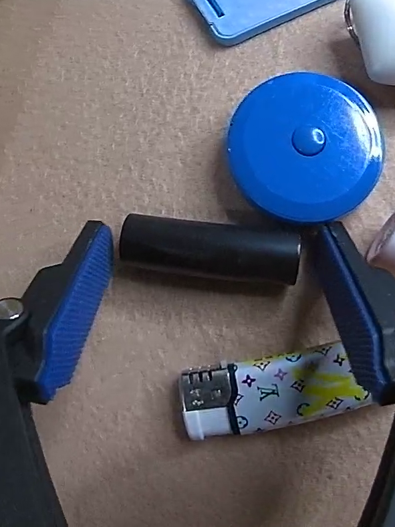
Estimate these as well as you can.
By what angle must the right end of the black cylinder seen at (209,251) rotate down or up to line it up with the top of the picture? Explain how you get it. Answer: Ends: right (300,258); left (118,240)
Result: turn it 6 degrees up
